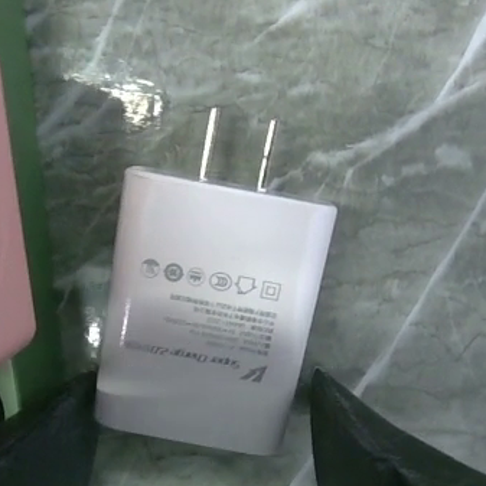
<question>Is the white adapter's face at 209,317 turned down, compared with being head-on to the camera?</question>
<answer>Yes</answer>
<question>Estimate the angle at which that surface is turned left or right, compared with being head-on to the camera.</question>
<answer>Left by 4°</answer>
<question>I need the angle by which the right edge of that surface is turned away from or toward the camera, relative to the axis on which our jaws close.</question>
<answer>Toward the camera by 2°</answer>
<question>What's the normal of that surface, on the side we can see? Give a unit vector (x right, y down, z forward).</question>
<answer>x=-0.01, y=0.12, z=-0.99</answer>
